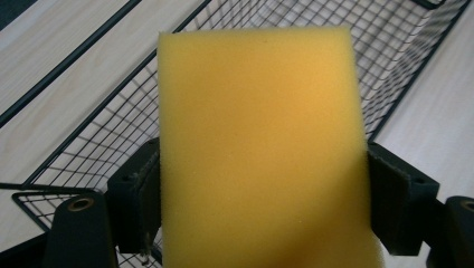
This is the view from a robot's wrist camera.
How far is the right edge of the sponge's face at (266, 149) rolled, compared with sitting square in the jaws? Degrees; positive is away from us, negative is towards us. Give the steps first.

Normal (right, down, forward): x=0.04, y=-0.10, z=-0.99
Line between the fingertips: x=1.00, y=0.00, z=0.00
Result: 2

